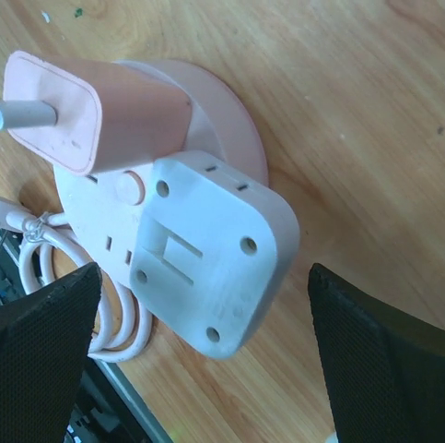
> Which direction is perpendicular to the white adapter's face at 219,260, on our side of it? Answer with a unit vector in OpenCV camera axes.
x=-0.56, y=0.28, z=-0.78
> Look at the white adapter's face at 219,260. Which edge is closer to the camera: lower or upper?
upper
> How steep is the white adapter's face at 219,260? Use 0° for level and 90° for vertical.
3°
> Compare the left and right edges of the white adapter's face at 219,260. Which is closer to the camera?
right
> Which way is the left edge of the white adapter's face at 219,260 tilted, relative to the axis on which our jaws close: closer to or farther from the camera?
farther
